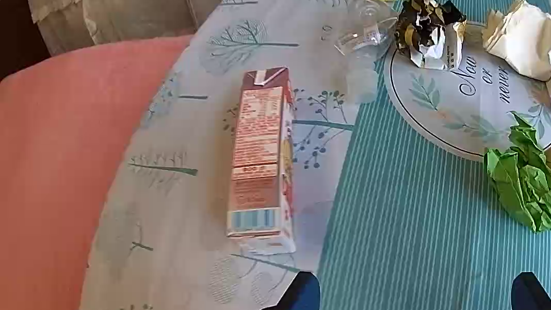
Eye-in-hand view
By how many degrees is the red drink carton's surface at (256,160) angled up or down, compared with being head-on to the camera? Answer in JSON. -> {"direction": "up", "degrees": 29}
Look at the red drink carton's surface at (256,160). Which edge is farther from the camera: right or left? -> the left edge
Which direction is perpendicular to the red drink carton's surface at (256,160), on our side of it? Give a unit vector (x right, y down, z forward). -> (-0.21, -0.49, -0.85)
